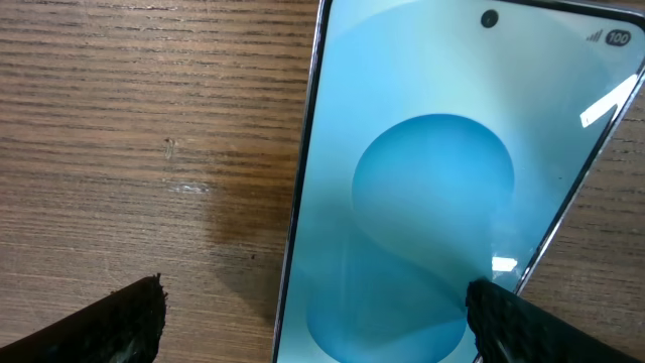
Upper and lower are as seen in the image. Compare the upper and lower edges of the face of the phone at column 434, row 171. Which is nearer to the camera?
the upper edge
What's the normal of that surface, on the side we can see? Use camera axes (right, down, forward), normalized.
[-0.13, 0.39, -0.91]
